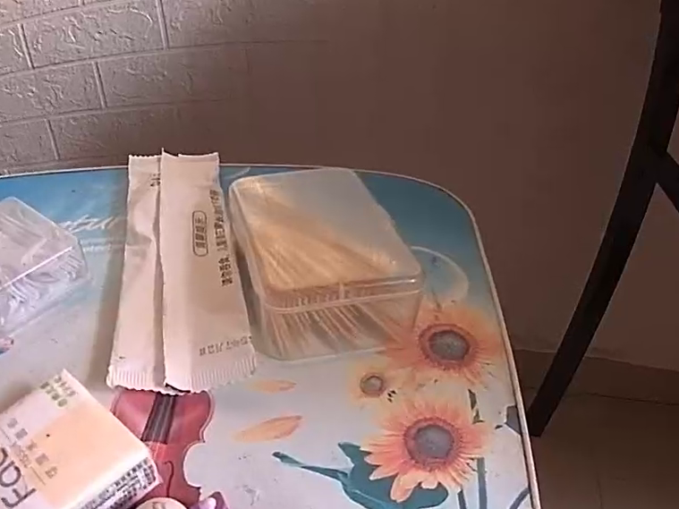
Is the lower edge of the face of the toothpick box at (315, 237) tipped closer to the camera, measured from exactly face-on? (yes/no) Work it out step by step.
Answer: Normal (right, down, forward): [0.03, -0.82, -0.58]
Result: yes
